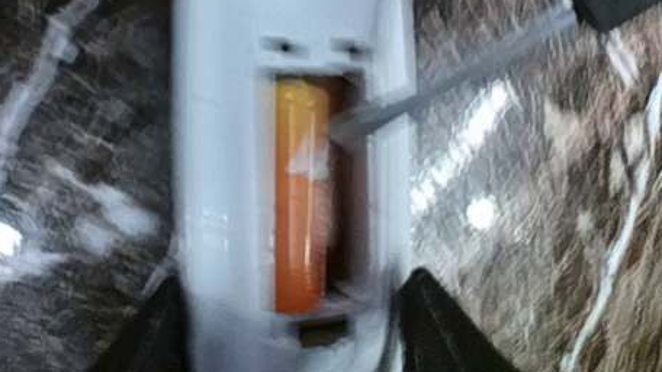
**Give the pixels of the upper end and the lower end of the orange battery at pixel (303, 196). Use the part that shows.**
(304, 79) and (301, 313)

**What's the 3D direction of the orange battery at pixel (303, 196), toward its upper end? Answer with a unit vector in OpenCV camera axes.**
(0.01, -1.00, -0.04)

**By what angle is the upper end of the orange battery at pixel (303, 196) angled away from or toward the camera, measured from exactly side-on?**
Toward by 4 deg.

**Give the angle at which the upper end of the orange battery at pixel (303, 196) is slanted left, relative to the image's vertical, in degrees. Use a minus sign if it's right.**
-1

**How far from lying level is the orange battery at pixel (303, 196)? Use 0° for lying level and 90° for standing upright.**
4 deg.

